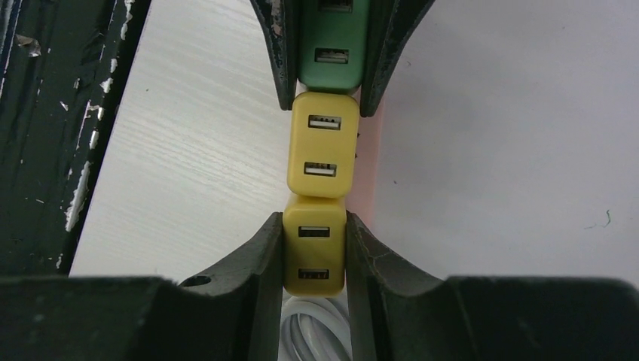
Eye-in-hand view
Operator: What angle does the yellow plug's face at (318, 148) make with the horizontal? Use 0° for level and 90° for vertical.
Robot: 1°
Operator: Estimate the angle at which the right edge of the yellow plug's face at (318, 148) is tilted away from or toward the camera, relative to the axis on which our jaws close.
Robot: 0°
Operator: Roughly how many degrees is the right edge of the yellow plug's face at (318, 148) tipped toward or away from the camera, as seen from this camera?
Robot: 0°
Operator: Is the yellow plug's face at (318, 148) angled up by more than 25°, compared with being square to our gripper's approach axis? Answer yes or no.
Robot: yes
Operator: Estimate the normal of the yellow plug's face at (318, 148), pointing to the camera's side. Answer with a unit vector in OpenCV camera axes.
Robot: x=0.01, y=0.17, z=-0.99
